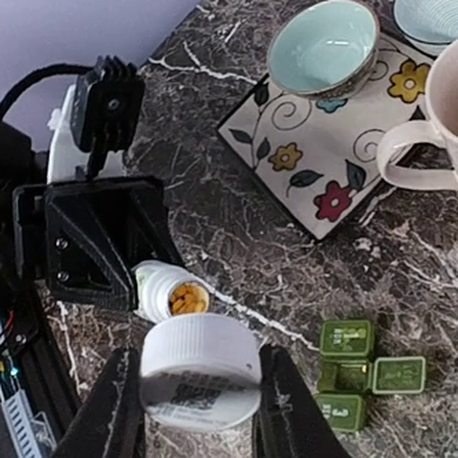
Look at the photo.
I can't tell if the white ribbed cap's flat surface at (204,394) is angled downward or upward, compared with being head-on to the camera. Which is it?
down

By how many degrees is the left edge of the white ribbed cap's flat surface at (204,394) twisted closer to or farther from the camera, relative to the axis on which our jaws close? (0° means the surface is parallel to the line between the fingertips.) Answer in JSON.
{"direction": "closer", "degrees": 1}

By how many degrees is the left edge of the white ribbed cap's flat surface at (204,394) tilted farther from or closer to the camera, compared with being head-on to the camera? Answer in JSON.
{"direction": "closer", "degrees": 2}

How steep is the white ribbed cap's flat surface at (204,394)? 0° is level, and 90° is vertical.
67°

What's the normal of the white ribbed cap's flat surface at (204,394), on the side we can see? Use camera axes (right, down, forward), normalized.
(0.07, 0.55, -0.83)

